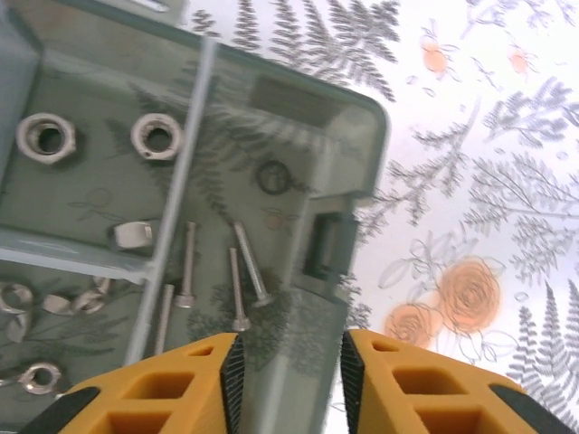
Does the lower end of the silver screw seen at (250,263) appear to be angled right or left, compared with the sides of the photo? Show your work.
Ends: lower (265,305); upper (236,221)
Result: Right.
